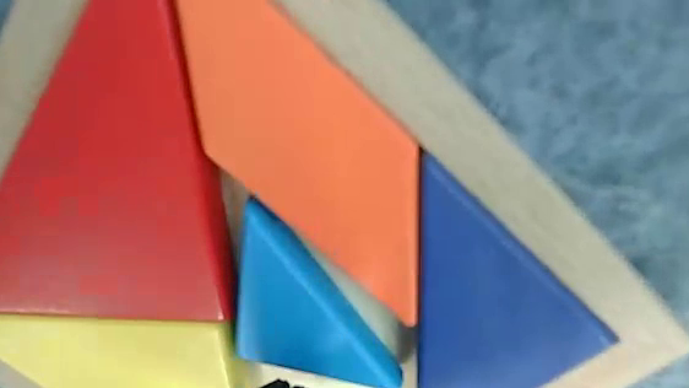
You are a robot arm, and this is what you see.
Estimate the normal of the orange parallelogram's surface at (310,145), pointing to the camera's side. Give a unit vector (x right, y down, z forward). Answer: (-0.11, 0.33, -0.94)
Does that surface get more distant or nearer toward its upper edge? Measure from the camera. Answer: Nearer
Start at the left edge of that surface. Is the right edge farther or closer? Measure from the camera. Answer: Closer
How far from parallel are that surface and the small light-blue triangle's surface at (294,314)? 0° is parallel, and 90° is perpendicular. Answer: 3 degrees
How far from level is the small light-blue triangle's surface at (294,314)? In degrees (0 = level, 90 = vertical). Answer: 1 degree
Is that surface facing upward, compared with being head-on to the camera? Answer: No
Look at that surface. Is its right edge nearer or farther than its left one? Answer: Nearer
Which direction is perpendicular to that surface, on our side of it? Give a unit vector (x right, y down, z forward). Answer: (-0.15, 0.36, -0.92)
